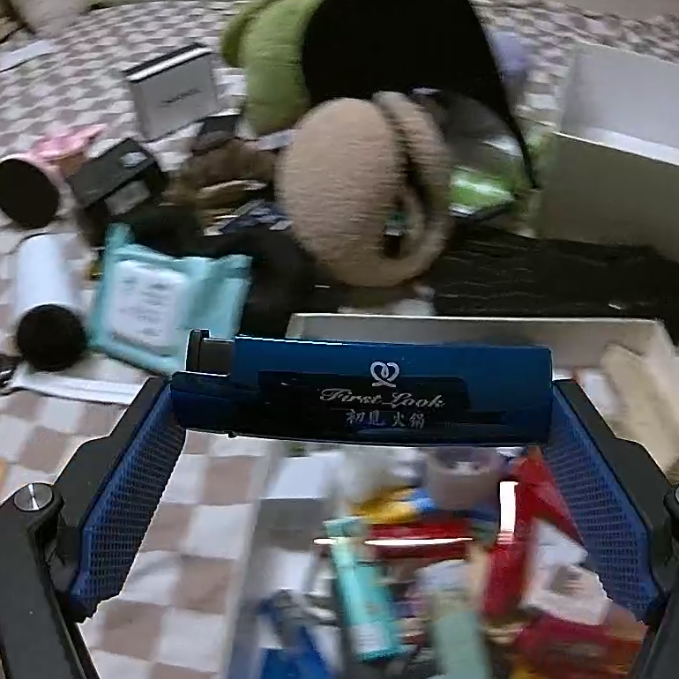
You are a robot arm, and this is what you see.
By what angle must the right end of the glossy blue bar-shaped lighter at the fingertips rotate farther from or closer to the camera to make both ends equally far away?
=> turn it farther from the camera by 1°
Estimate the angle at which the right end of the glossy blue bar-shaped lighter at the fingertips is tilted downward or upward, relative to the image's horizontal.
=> down by 3°
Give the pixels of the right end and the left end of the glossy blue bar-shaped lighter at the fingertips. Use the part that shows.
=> (554, 399) and (169, 381)
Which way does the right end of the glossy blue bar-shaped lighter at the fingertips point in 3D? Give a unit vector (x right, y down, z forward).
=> (1.00, 0.05, -0.05)
